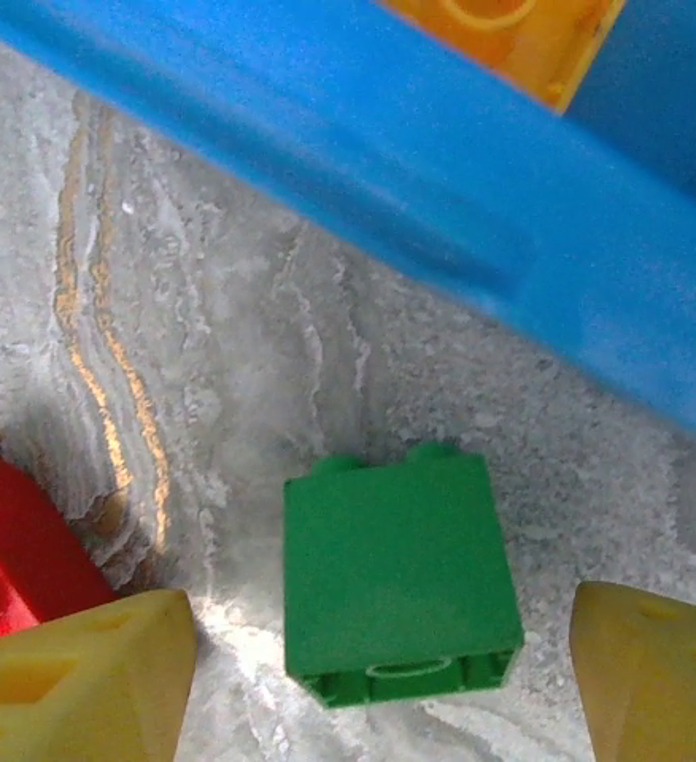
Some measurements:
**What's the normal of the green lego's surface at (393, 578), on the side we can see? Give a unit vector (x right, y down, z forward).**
x=-0.12, y=-0.60, z=-0.79

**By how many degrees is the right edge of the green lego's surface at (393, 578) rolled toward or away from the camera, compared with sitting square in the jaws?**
4 degrees toward the camera

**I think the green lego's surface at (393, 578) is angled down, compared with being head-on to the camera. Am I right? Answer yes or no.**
no

